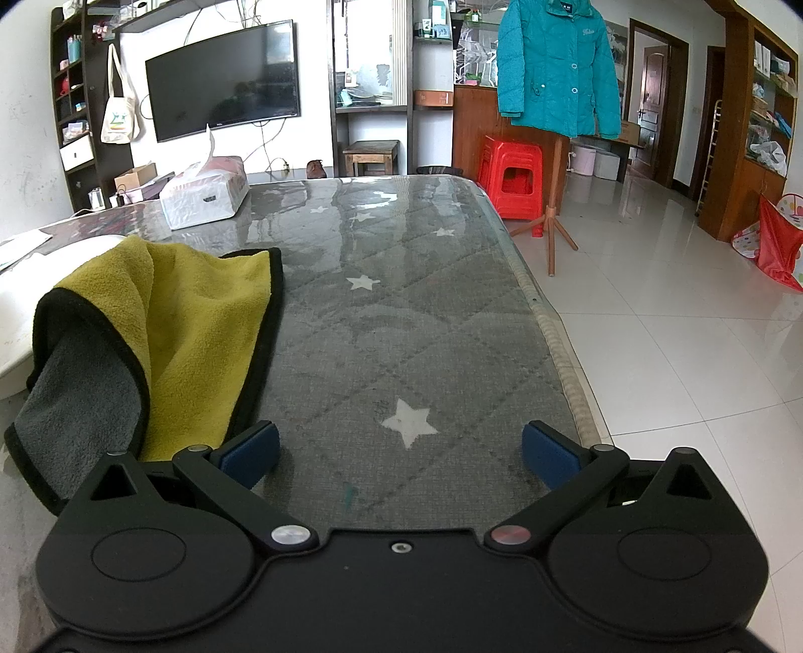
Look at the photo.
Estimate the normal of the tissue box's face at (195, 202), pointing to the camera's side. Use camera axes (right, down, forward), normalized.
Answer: x=0.21, y=0.57, z=-0.80
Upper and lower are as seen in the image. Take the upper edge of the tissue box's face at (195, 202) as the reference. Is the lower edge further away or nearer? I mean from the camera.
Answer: Further away.
